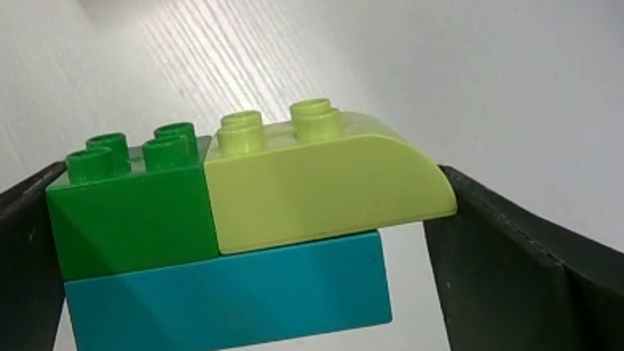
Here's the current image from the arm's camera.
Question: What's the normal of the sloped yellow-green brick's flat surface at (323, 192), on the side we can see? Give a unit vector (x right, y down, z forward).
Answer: [0.12, 0.25, -0.96]

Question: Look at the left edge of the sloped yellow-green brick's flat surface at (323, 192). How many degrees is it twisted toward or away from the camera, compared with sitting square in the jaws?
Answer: toward by 3 deg

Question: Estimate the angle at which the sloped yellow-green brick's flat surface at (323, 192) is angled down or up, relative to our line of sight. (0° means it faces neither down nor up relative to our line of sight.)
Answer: down by 16 deg

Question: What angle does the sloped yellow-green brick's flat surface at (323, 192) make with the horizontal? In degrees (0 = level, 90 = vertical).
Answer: 28 deg

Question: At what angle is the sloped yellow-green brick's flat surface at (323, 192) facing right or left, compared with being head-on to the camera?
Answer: right by 8 deg

